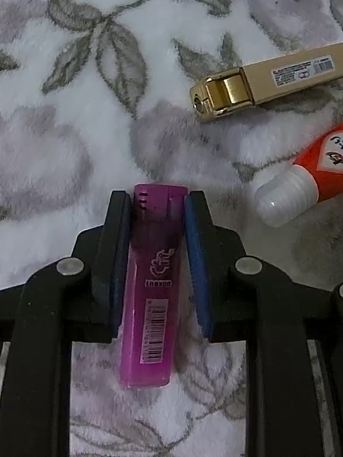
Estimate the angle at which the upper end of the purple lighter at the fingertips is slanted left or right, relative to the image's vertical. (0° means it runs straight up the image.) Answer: right by 3°
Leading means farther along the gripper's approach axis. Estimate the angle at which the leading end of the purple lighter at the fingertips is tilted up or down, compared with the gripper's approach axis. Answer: up by 58°
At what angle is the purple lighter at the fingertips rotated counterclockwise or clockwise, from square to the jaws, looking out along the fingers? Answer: clockwise by 3°
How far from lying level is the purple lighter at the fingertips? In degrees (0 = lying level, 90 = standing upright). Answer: 1°
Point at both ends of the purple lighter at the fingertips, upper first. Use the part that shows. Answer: 157,184 and 146,389
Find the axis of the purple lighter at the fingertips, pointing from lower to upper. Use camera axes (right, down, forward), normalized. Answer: (0.05, -1.00, -0.03)
